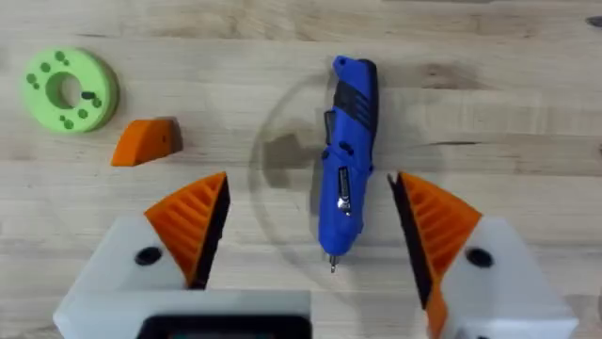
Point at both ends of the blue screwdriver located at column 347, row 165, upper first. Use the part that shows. column 361, row 57 and column 333, row 272
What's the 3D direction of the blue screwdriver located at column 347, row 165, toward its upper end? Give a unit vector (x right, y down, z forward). (0.11, -0.99, -0.10)
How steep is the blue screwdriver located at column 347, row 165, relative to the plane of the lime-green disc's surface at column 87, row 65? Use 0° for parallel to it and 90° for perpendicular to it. 3°
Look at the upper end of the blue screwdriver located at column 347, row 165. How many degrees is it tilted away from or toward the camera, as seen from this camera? Toward by 4°
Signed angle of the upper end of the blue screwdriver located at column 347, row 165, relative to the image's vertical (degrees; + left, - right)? -7
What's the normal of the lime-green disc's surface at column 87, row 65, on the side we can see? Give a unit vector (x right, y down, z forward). (-0.01, 0.15, -0.99)
